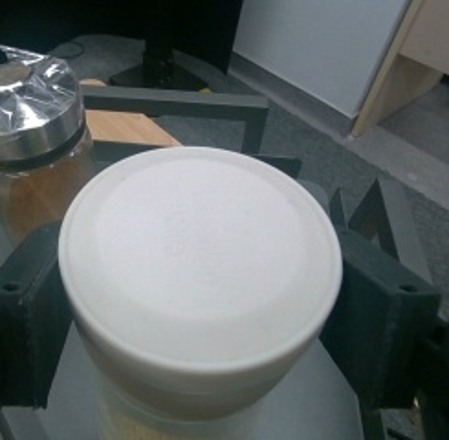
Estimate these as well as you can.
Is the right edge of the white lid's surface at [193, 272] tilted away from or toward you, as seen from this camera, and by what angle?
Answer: away from me by 6°
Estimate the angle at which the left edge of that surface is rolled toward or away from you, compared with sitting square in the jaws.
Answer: 0°
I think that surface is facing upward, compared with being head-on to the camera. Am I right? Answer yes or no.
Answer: yes
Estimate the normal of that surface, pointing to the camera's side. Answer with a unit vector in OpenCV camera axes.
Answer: x=0.14, y=-0.63, z=-0.76
